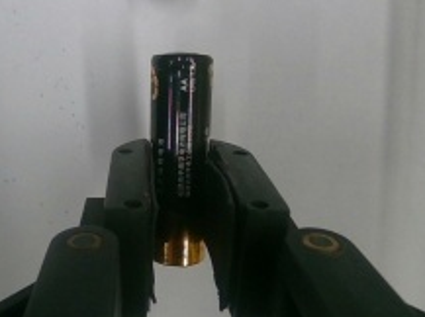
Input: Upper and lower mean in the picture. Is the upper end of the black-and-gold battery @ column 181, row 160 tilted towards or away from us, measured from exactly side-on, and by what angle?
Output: Towards by 14°
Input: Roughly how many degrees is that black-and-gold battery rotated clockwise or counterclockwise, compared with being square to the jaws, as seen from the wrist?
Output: CW by 2°
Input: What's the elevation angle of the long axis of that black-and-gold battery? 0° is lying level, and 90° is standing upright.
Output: 1°
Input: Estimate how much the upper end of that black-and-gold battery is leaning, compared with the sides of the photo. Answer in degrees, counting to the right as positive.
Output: 3
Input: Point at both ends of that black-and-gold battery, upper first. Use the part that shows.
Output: column 187, row 53 and column 175, row 265
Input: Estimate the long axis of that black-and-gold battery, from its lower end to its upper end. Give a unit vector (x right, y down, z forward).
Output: (0.07, -0.97, -0.23)
